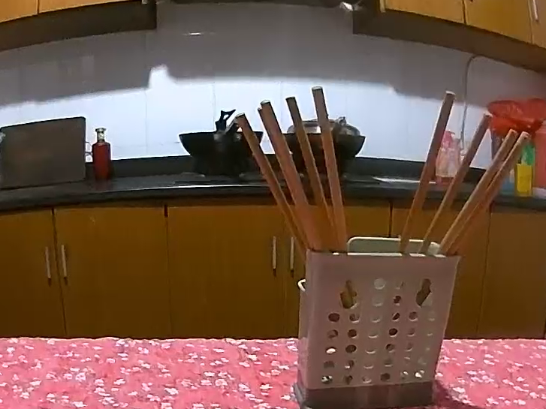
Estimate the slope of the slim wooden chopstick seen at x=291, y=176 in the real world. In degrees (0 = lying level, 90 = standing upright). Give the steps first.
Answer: Ends: upper x=263, y=102; lower x=316, y=251
Axis, lower to upper (right, down, forward): (-0.32, -0.85, -0.42)
Up: (0.02, -1.00, -0.09)
Result: 61°
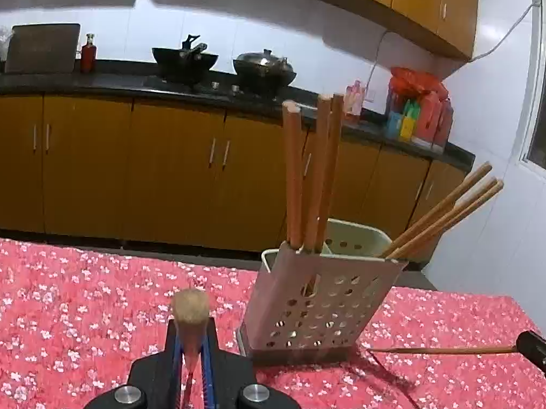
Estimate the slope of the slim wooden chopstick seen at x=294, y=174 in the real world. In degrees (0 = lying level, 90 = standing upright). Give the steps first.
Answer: Ends: upper x=290, y=100; lower x=294, y=249
Axis, lower to upper (right, down, forward): (-0.05, -0.74, -0.67)
Up: (0.27, -0.90, -0.35)
Result: 63°
